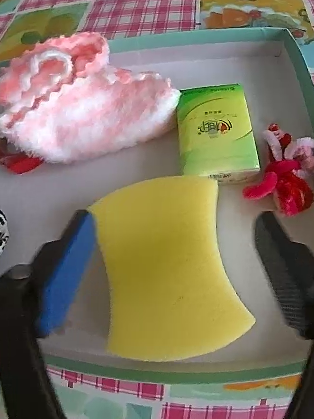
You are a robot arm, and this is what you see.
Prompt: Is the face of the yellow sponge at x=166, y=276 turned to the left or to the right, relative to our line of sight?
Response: to the left

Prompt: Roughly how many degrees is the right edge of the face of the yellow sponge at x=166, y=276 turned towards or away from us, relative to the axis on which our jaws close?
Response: 9 deg towards us

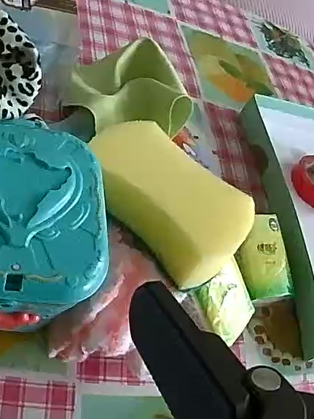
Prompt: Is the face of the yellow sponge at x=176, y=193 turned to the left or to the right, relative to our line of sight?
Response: to the right

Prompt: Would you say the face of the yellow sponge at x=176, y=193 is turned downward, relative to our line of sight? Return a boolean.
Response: false

